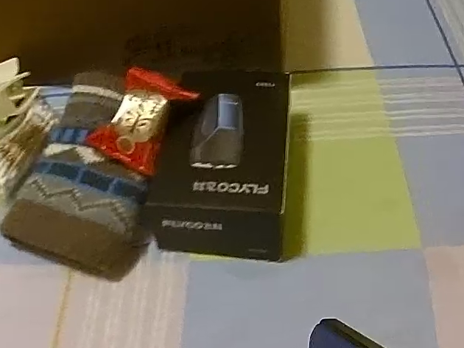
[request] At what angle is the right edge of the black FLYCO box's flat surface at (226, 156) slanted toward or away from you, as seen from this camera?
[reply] 6° toward me.
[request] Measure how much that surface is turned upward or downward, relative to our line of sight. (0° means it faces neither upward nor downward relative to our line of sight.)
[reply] 43° upward.
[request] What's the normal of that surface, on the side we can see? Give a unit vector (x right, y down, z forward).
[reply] [-0.07, -0.66, -0.75]
